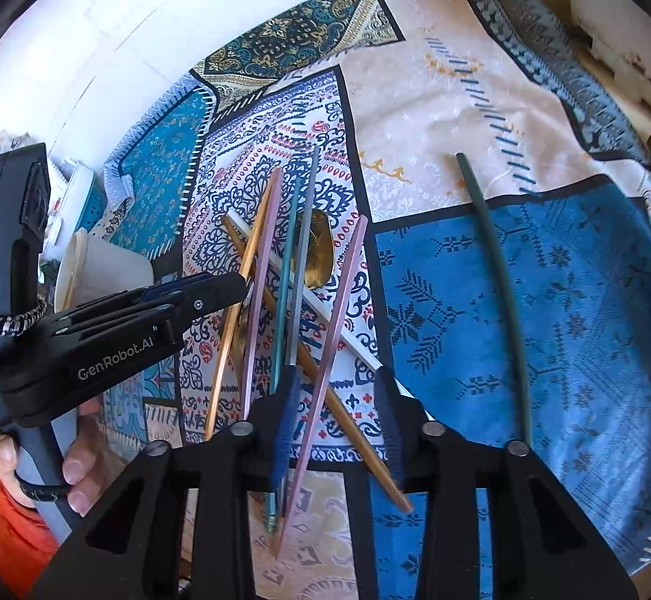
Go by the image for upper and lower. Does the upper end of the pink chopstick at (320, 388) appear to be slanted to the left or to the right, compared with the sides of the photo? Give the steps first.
Ends: upper (362, 215); lower (278, 556)
Result: right
